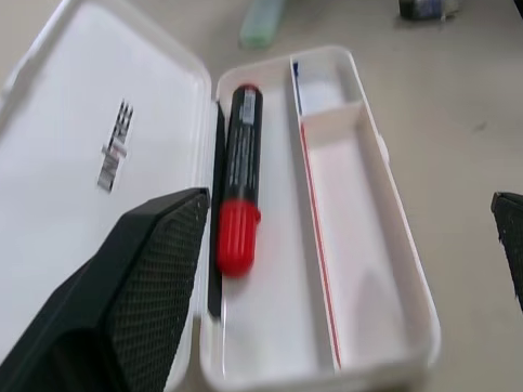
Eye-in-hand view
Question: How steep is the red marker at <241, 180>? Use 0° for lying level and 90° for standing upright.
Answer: 1°.

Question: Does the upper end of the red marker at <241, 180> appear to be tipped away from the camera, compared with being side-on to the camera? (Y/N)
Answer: Y

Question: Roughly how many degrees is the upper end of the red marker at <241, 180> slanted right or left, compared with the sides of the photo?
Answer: 4° right.

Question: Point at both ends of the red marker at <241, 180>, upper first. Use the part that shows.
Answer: <249, 84> and <234, 276>

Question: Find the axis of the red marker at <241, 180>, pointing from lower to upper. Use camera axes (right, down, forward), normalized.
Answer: [0.03, -0.80, 0.60]

